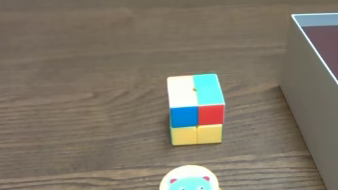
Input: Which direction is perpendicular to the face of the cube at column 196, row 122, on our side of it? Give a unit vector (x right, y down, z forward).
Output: x=0.01, y=0.61, z=-0.79
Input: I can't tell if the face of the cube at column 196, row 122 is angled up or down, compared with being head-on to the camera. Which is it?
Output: down
